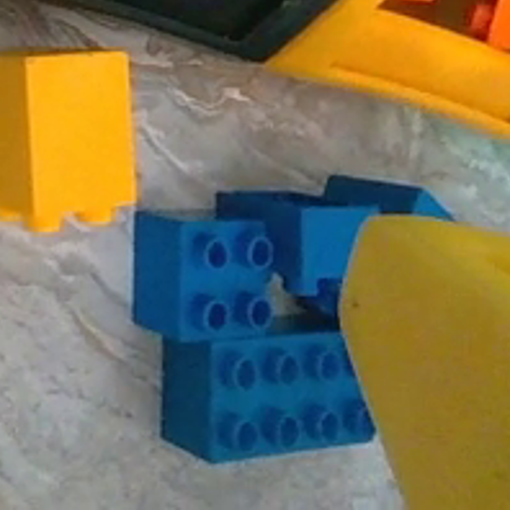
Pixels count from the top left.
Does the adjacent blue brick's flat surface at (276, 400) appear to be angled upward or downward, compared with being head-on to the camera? downward
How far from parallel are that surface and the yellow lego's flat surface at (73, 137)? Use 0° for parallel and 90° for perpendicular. 1 degree
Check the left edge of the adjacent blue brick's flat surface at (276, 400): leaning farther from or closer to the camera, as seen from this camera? closer to the camera
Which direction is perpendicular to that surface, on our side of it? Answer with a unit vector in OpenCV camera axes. x=0.71, y=0.13, z=-0.69
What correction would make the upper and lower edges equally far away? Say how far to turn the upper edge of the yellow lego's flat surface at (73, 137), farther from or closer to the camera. turn it 6 degrees farther from the camera
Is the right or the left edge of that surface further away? the right edge
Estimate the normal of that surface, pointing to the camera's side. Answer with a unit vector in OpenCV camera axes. x=0.72, y=0.15, z=-0.68
